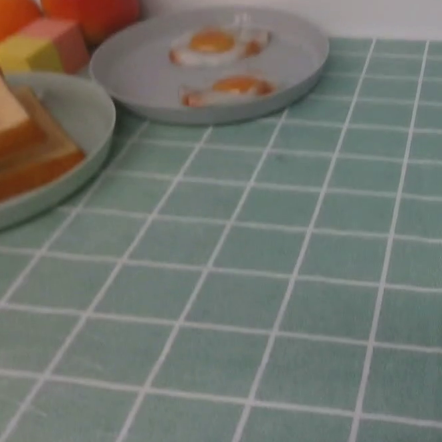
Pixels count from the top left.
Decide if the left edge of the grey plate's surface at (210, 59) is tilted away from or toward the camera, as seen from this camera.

away

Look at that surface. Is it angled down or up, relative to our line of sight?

up

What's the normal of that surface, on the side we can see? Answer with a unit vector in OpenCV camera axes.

[-0.16, -0.71, -0.69]

